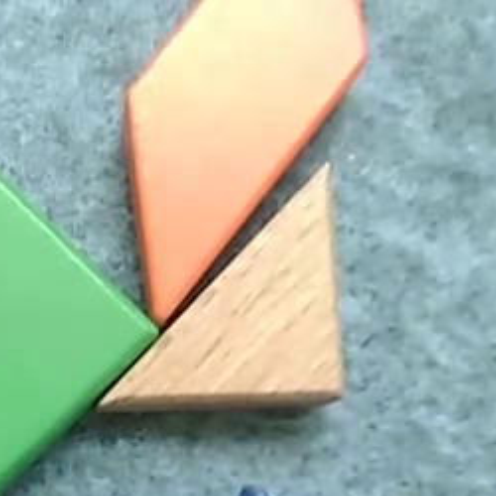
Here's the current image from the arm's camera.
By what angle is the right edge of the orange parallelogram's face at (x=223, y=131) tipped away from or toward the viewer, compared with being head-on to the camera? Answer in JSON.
{"direction": "away", "degrees": 10}
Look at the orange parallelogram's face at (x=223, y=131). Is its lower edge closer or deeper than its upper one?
Closer
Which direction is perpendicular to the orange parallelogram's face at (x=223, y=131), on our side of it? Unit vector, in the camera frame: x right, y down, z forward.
[0.19, -0.30, -0.94]
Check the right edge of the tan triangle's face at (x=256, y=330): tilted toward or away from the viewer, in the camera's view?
Away
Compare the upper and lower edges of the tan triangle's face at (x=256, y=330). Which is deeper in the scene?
Upper
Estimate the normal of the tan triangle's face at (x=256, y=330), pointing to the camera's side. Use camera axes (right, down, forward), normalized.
[0.22, -0.34, -0.91]
